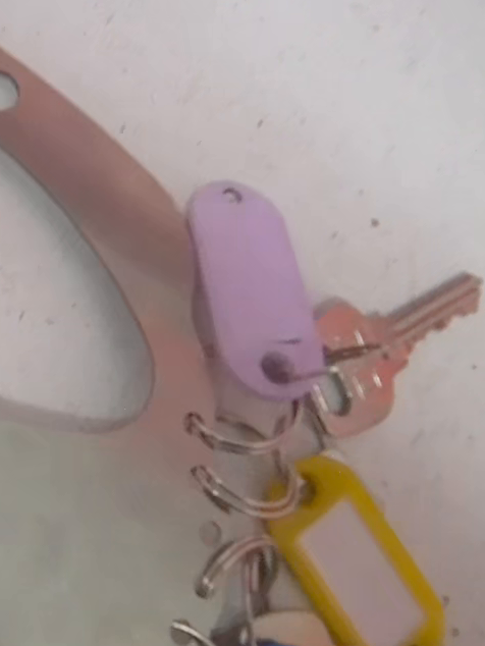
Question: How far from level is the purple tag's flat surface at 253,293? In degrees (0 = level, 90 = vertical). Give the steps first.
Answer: Normal (right, down, forward): x=0.42, y=-0.36, z=-0.83
Up: x=0.51, y=-0.23, z=-0.83
Result: 9°

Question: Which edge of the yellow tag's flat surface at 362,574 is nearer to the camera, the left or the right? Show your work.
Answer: Normal (right, down, forward): x=0.54, y=-0.19, z=-0.82
Result: the left edge

